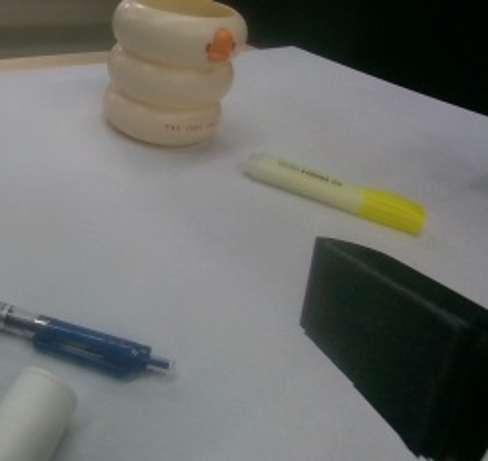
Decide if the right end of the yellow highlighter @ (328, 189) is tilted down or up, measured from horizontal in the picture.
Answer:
Down
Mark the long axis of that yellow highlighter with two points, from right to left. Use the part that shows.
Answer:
(424, 222) and (247, 161)
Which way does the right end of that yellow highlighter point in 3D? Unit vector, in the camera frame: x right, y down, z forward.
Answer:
(0.92, 0.39, 0.03)
